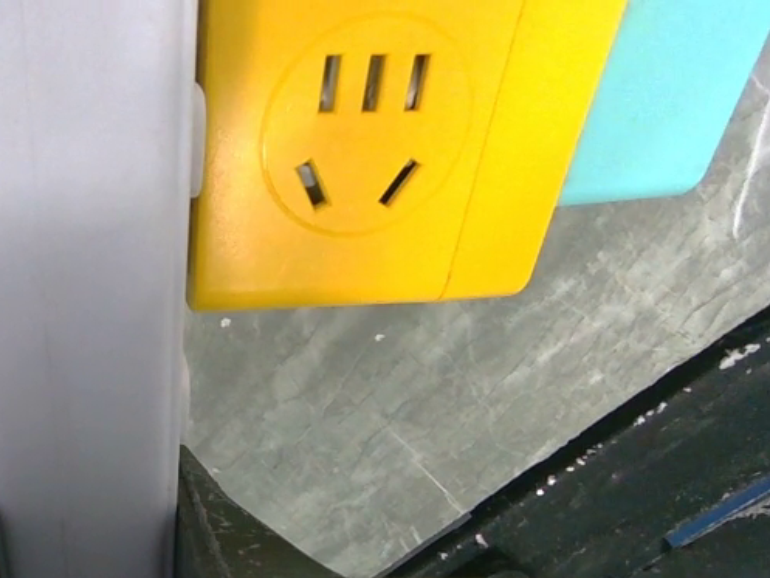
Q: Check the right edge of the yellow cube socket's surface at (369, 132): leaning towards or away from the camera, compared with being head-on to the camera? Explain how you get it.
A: Normal (right, down, forward): x=0.42, y=0.41, z=-0.81
Result: away from the camera
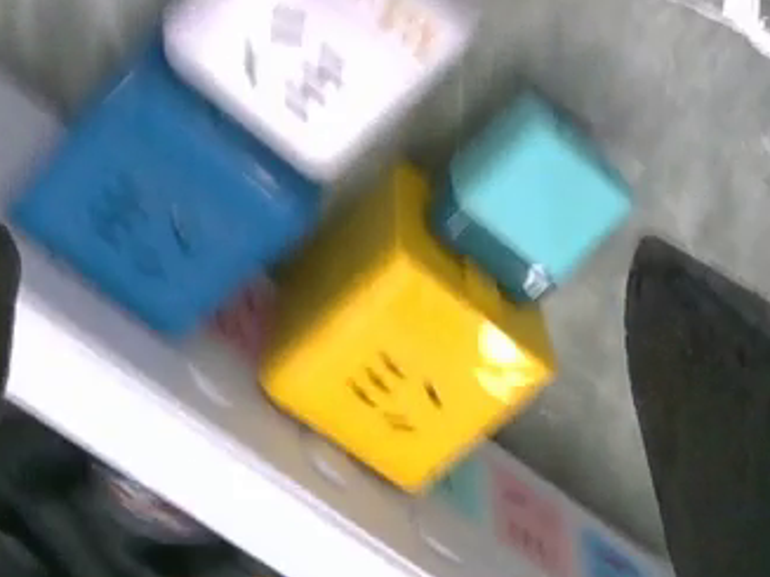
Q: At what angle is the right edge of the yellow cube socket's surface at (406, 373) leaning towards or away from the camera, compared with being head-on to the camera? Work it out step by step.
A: Normal (right, down, forward): x=0.00, y=0.53, z=-0.85
Result: away from the camera by 1 degree
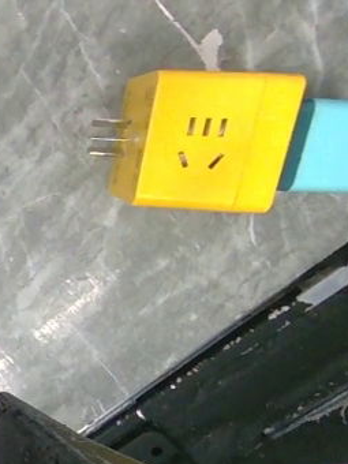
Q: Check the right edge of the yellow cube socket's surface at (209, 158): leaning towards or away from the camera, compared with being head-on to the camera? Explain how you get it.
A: Normal (right, down, forward): x=0.27, y=0.17, z=-0.95
Result: away from the camera
